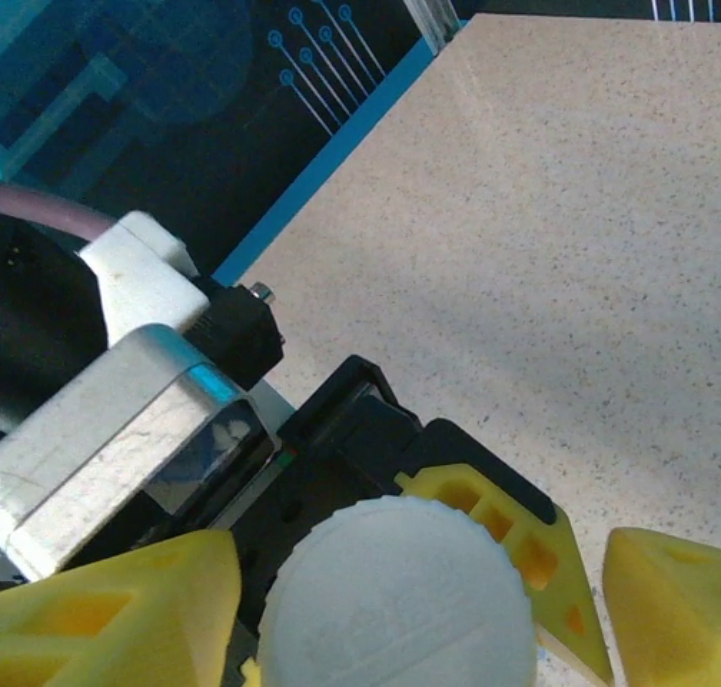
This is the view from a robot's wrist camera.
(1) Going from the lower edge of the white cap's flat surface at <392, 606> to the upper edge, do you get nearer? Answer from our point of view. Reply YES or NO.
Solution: NO
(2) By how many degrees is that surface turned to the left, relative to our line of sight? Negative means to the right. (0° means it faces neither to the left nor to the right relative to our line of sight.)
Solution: 3
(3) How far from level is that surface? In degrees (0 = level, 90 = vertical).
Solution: 28 degrees
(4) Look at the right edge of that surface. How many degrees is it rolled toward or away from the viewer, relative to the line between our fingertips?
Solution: toward by 1 degree
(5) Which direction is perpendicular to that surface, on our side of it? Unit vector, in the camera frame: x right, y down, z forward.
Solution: (-0.10, -0.60, -0.79)
